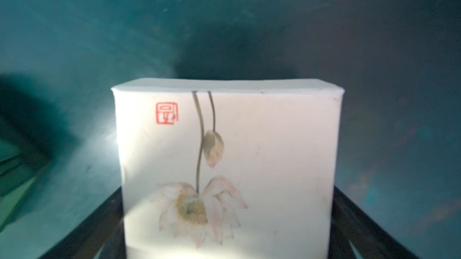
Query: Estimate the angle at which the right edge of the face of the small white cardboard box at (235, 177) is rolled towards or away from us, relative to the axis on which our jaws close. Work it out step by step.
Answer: Normal (right, down, forward): x=0.05, y=0.30, z=-0.95
Line between the fingertips: x=1.00, y=0.00, z=0.05
Result: 0°
